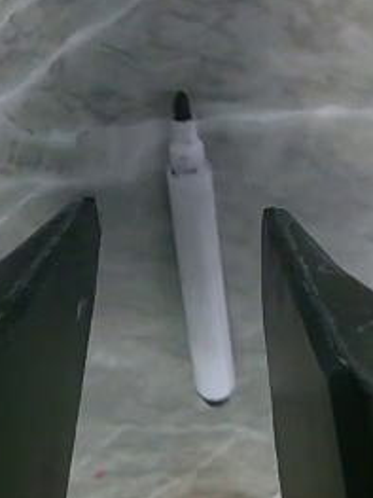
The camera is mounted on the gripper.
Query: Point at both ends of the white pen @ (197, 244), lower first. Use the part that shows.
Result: (216, 404) and (179, 91)
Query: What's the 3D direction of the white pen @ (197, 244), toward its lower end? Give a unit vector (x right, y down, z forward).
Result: [0.10, 0.80, 0.59]
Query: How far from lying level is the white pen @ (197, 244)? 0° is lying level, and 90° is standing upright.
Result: 5°
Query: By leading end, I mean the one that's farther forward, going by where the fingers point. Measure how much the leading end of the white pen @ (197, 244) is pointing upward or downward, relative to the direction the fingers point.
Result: Up by 67°
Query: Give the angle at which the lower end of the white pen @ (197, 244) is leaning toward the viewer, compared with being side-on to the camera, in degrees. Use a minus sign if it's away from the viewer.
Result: -38
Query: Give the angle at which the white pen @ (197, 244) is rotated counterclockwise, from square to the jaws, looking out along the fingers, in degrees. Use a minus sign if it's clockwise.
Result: 6
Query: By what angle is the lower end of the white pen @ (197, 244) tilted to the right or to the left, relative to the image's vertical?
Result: Right by 7°
